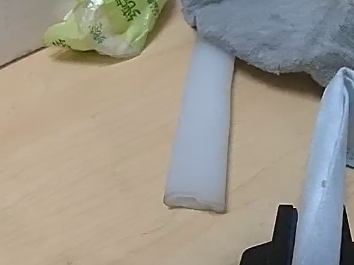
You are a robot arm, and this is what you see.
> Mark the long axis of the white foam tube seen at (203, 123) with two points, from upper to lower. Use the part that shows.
(216, 38) and (195, 210)
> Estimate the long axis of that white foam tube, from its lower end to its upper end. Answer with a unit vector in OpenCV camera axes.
x=0.14, y=-0.78, z=0.61
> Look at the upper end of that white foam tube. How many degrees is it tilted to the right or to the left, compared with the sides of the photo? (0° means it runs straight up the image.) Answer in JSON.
{"direction": "right", "degrees": 7}
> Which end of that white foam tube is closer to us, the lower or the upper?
lower
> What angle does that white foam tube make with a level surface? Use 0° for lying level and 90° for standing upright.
2 deg
